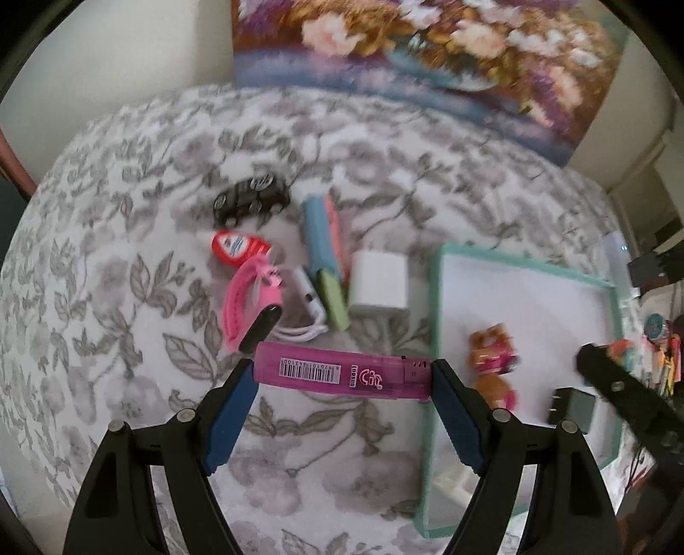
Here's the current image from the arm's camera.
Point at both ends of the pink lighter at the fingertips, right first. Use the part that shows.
<431, 381> and <253, 360>

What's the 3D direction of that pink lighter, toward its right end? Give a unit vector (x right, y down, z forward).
x=0.99, y=0.11, z=-0.04

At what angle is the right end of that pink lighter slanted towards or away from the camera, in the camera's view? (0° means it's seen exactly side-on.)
0 degrees

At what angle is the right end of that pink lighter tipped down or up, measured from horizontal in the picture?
7 degrees down

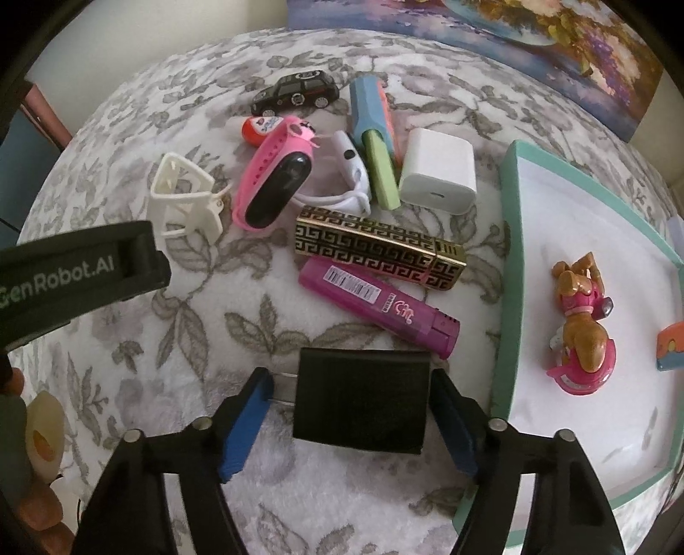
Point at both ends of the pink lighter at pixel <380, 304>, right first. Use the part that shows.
<456, 344> and <303, 265>

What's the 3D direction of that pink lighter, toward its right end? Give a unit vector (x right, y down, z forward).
x=0.87, y=0.44, z=-0.23

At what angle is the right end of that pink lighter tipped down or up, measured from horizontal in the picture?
27 degrees down

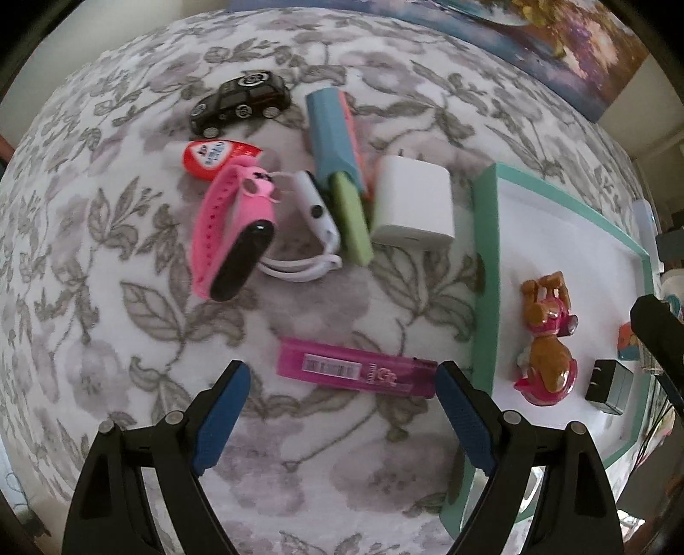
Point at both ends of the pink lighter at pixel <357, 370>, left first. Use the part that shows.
<278, 354> and <436, 382>

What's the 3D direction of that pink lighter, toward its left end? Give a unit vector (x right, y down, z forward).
x=-0.98, y=-0.21, z=-0.02

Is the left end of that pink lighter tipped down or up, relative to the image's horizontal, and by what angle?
10 degrees up

